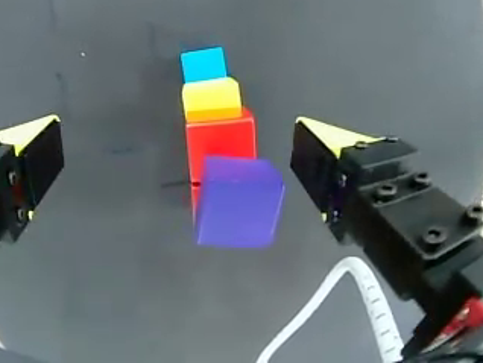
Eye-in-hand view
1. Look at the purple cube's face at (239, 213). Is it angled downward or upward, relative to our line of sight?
Down.
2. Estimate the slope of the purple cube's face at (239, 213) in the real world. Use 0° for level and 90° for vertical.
11 degrees.
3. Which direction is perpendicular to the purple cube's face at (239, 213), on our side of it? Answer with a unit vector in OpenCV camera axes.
(0.08, 0.55, -0.83)
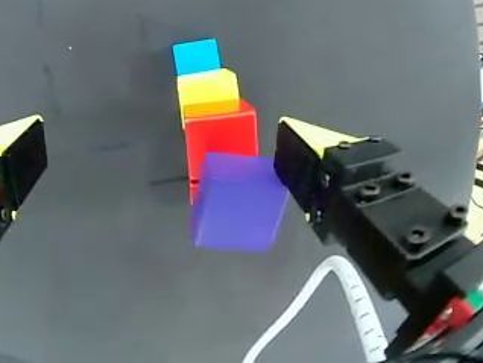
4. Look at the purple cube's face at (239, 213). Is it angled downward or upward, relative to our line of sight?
Down.
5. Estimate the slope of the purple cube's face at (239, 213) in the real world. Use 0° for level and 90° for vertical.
4 degrees.
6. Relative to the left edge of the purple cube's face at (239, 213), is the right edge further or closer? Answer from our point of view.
Further.
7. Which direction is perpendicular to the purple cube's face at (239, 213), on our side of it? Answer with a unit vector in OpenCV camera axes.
(0.14, 0.43, -0.89)
